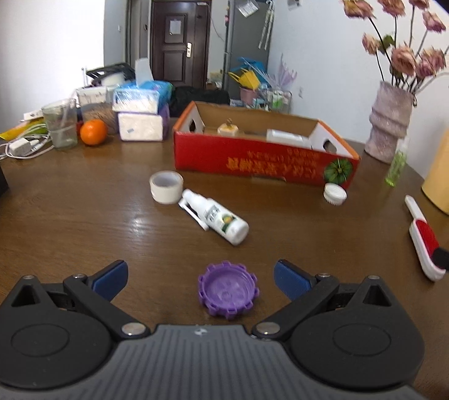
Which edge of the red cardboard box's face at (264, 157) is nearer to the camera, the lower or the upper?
Upper
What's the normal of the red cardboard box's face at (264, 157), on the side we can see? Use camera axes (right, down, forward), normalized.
x=-0.02, y=0.63, z=-0.77
